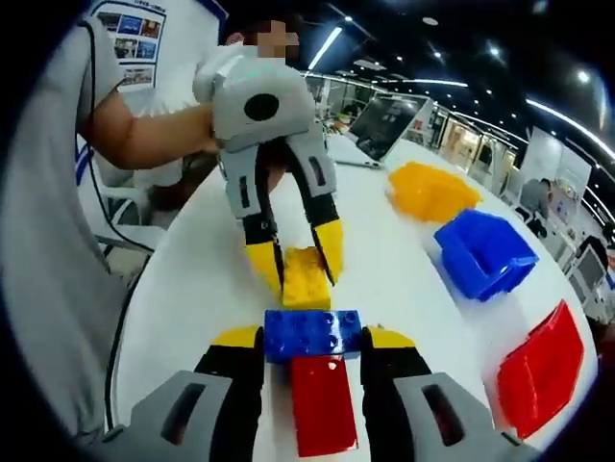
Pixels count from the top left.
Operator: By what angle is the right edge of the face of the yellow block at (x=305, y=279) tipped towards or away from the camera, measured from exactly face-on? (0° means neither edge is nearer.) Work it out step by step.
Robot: Normal (right, down, forward): (-0.07, -0.76, -0.64)
Result: towards by 6 degrees
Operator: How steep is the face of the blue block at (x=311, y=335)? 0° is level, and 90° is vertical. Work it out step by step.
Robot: Normal (right, down, forward): (0.06, -0.75, -0.66)
Up: (0.13, -0.78, -0.61)
Result: 5 degrees
